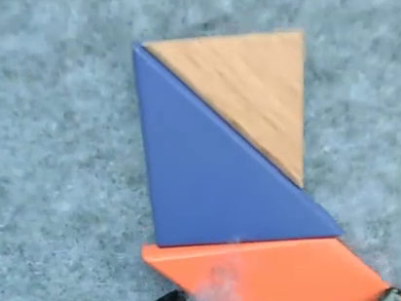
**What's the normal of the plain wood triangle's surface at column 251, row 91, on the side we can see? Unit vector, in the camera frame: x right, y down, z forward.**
[-0.05, 0.18, -0.98]

